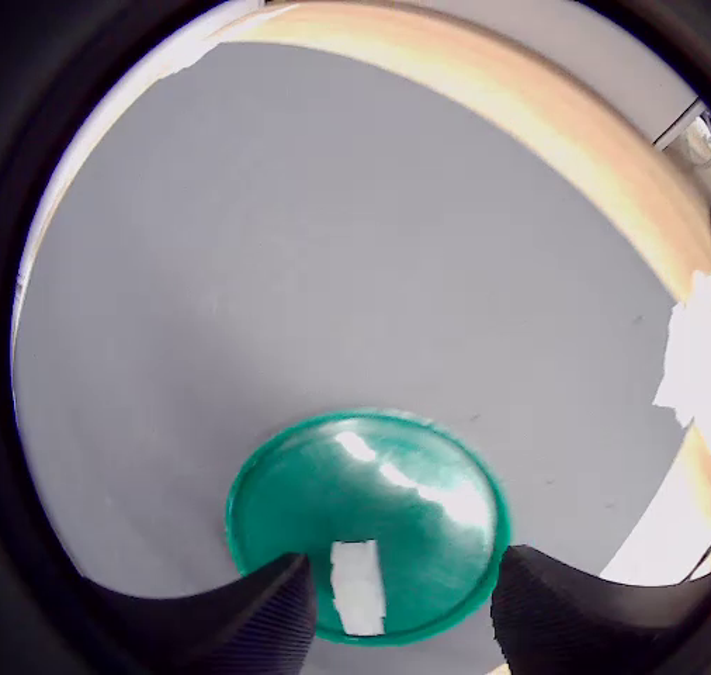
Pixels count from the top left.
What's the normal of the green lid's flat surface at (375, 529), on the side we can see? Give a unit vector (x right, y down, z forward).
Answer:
x=-0.04, y=-0.14, z=-0.99
